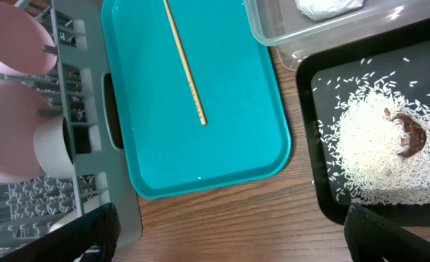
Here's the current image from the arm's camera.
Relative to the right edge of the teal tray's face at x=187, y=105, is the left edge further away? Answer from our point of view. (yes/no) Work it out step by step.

Normal (right, down, forward): (-0.52, 0.01, -0.85)
Result: Yes.

